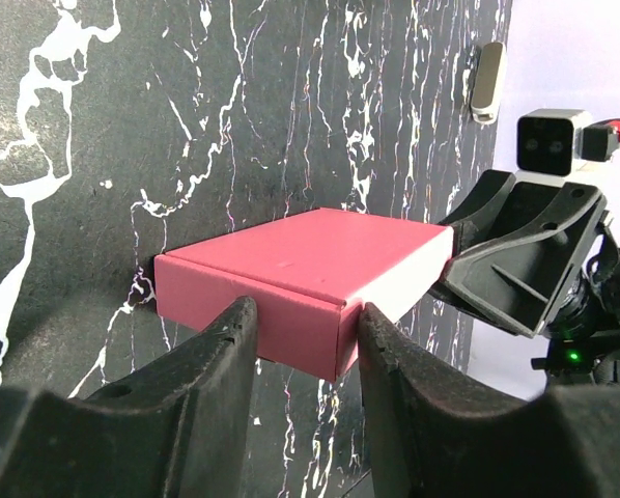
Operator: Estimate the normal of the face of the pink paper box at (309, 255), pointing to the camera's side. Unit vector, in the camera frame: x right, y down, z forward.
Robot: [0.02, -0.96, -0.29]
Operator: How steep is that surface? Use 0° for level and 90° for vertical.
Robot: 86°.
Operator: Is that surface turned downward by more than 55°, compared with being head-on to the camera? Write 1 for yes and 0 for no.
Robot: 0
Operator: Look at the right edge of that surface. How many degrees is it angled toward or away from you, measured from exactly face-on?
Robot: Away by 4°.
